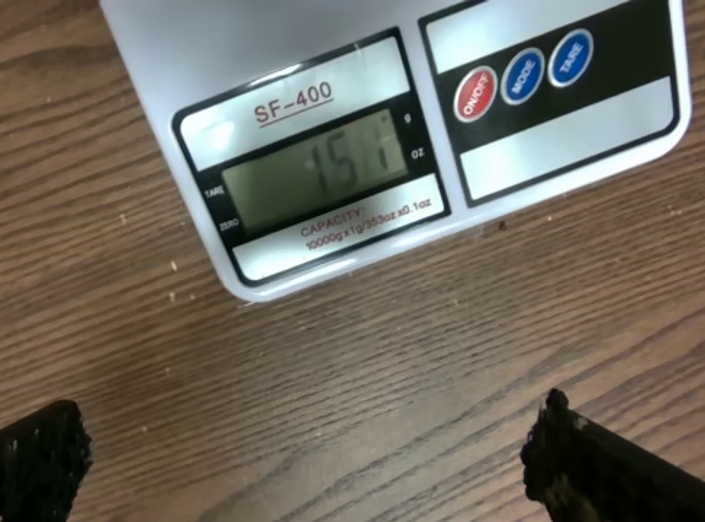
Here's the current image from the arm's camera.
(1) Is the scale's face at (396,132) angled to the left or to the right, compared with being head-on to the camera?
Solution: To the right.
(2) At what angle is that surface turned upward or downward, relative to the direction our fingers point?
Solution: Upward by 9°.
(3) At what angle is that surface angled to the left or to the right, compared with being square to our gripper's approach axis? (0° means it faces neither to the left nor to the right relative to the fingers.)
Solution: To the right by 4°.
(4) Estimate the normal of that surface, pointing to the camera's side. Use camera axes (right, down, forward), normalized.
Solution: [0.13, 0.28, -0.95]
